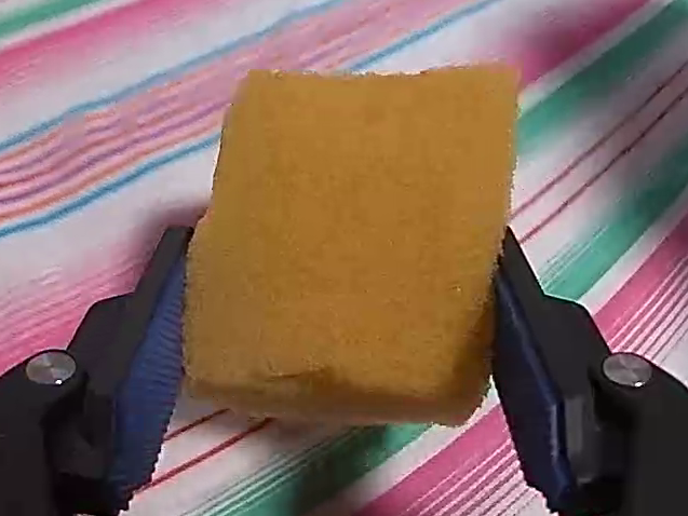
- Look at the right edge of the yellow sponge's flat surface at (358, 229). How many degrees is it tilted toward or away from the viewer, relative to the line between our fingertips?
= 8 deg toward the viewer.
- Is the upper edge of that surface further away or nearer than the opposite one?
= Further away.
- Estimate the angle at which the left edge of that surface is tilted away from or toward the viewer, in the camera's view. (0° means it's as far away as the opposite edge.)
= 5 deg away from the viewer.
